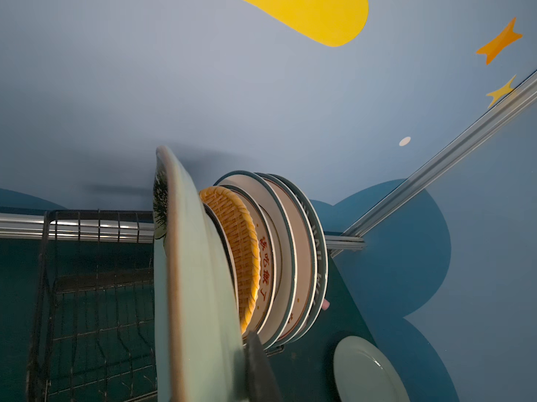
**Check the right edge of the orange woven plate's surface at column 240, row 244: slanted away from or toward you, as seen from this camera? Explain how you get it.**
Normal (right, down, forward): x=-0.61, y=-0.20, z=-0.77
Result: toward

